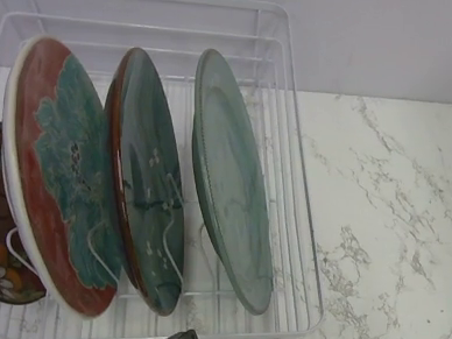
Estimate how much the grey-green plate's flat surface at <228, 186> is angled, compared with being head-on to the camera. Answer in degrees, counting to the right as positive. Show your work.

Normal (right, down, forward): [0.96, -0.19, -0.22]
Result: 77

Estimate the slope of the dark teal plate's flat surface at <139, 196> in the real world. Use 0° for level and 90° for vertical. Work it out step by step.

Normal (right, down, forward): [0.99, -0.09, -0.05]
Up: [0.01, -0.63, -0.78]
Result: 84°.

